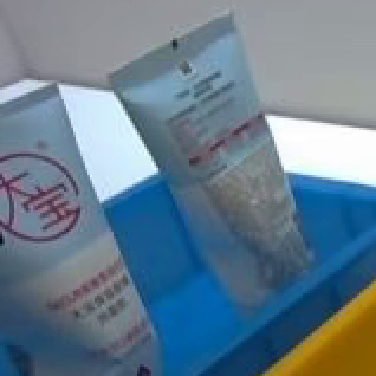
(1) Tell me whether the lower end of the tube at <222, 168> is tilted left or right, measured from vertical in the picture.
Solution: right
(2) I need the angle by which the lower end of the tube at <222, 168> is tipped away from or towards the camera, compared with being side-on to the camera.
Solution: away from the camera by 17°
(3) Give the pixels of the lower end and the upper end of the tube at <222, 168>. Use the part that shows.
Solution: <276, 301> and <164, 25>
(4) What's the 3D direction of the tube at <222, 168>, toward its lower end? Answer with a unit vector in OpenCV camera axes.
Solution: [0.32, 0.90, 0.29]
